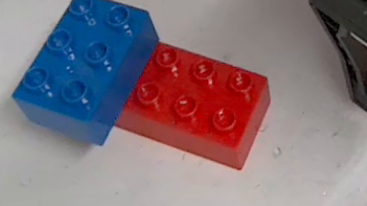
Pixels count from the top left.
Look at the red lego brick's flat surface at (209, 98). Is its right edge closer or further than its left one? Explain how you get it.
Normal (right, down, forward): (-0.18, -0.44, -0.88)
Result: closer
